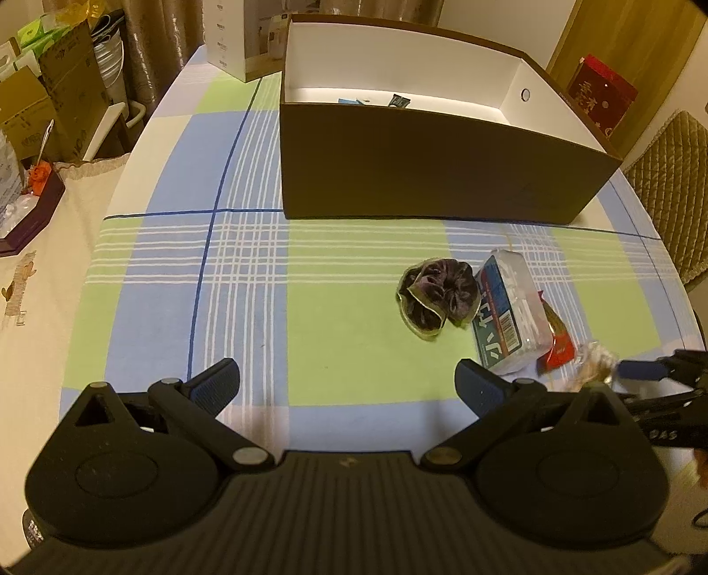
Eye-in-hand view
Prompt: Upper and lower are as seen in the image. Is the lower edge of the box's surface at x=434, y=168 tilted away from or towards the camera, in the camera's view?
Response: Away.

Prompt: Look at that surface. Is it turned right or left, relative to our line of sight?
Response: Right.

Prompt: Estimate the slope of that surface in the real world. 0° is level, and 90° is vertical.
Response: 89 degrees.

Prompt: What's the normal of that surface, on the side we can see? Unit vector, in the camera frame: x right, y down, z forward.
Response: x=0.11, y=0.89, z=-0.44

